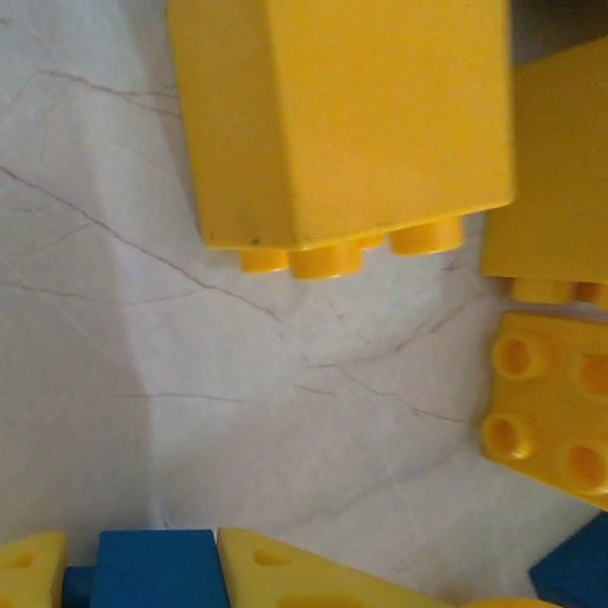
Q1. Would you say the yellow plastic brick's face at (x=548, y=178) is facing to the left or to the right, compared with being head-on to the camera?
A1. To the left.

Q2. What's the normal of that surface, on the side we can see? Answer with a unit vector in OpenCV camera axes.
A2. [-0.83, 0.00, -0.56]

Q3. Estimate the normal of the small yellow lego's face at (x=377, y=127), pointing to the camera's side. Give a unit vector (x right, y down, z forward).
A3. [0.50, 0.12, -0.86]

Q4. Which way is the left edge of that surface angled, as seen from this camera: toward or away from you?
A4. Toward me.

